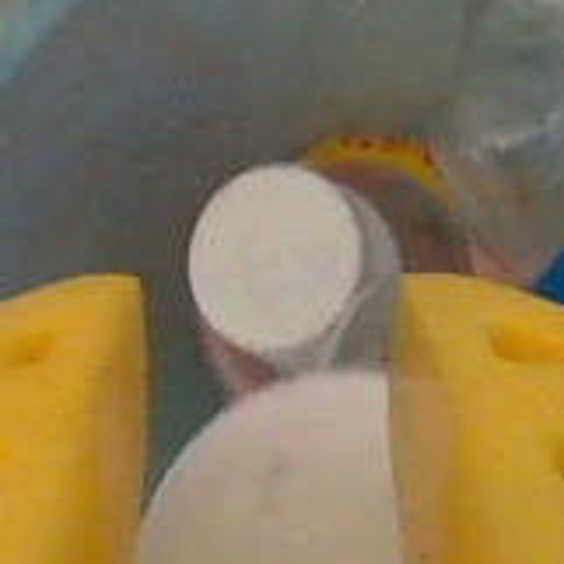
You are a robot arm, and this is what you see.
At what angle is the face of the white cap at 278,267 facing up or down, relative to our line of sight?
Up by 13 degrees
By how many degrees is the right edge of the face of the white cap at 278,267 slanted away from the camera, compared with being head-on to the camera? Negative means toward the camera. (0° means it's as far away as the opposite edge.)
-15
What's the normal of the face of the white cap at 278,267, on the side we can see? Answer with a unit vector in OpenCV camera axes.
x=-0.25, y=-0.21, z=-0.95
